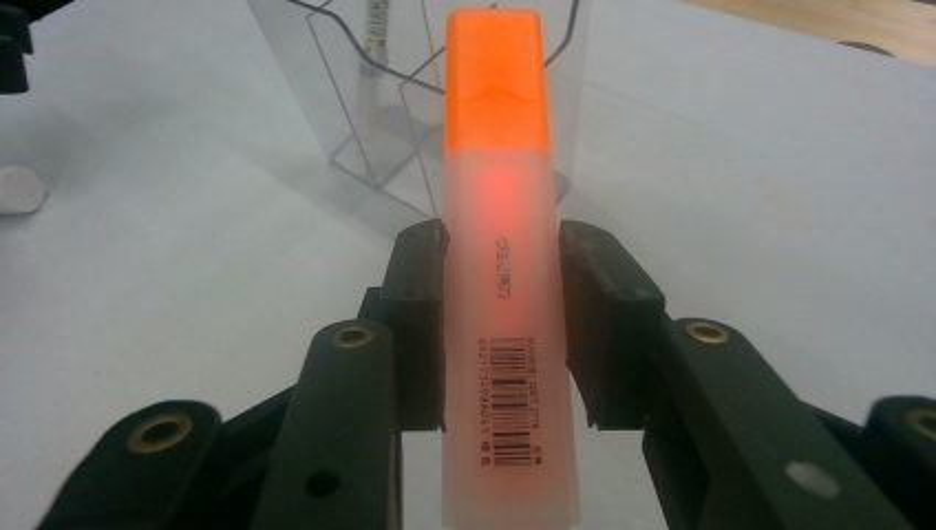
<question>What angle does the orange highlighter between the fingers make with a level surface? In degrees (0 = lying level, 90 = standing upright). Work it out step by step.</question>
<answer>Ends: lower (511, 529); upper (491, 7)
Axis, upper to lower (right, down, forward): [0.02, 0.96, -0.27]
Up: [-0.11, -0.54, -0.83]
Result: 17 deg.</answer>
